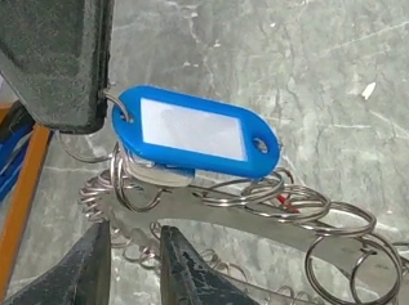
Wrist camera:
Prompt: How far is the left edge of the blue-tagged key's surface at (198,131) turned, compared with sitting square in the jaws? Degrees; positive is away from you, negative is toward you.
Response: -20

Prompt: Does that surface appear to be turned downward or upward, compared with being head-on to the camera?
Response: upward

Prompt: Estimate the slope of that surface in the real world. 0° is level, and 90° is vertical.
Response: 55°

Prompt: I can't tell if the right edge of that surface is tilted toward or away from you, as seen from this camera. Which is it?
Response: away from me

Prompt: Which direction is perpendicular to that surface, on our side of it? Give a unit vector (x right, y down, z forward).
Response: [0.42, -0.45, -0.79]

